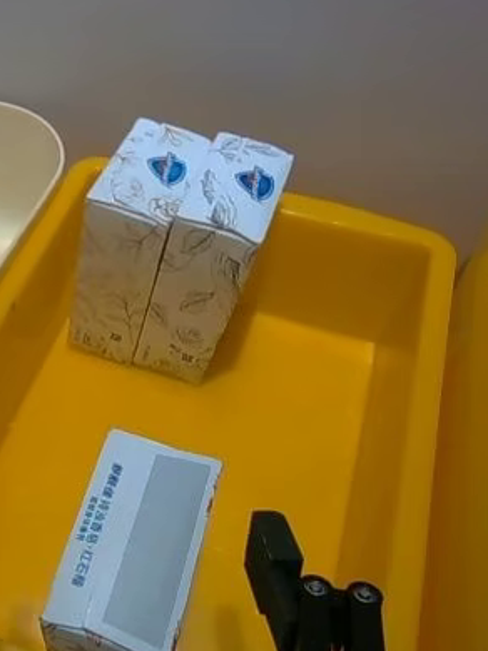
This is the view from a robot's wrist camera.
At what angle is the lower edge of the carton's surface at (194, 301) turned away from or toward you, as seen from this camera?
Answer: 45° away
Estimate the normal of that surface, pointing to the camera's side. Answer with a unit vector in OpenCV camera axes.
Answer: (-0.22, 0.70, -0.68)
